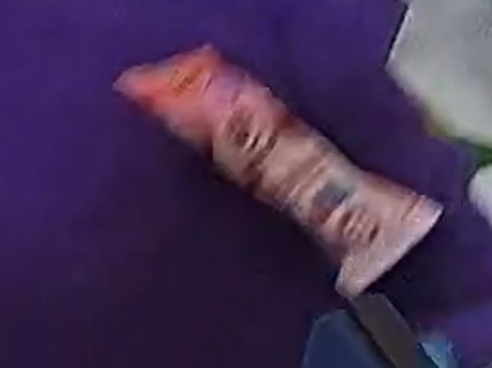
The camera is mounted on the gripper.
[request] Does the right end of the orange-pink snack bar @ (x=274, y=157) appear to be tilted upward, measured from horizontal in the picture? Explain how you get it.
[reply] Ends: right (x=408, y=263); left (x=139, y=52)
Result: no
